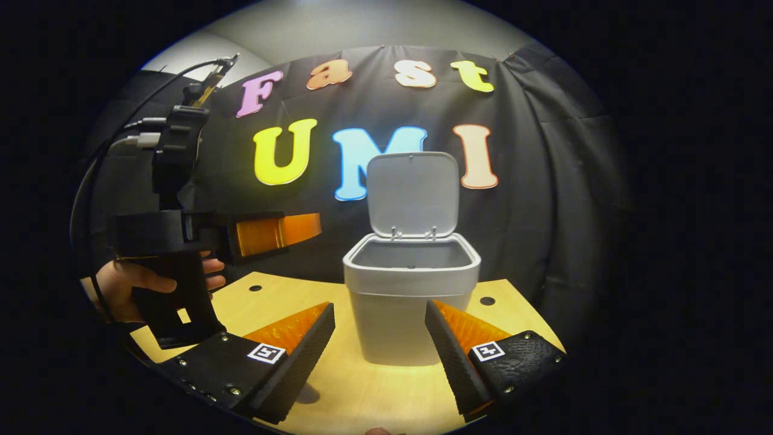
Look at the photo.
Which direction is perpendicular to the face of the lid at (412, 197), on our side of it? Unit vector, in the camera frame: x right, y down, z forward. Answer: [-0.09, 0.27, -0.96]
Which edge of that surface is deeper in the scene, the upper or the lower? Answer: The lower edge.
